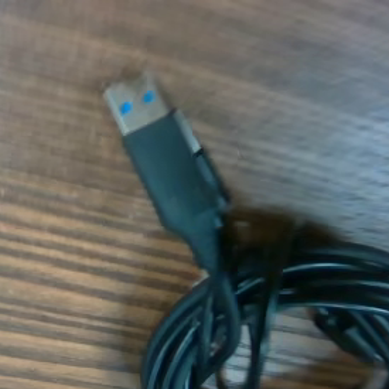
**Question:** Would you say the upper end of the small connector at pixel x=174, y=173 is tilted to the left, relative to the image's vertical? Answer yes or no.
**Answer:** yes

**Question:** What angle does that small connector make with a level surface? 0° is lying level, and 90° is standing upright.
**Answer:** 8°

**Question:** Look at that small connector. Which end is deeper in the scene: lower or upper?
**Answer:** lower

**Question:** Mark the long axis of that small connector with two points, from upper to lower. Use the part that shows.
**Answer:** x=123, y=77 and x=223, y=266

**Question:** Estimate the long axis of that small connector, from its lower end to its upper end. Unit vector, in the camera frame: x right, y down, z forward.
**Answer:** (-0.45, -0.86, -0.26)

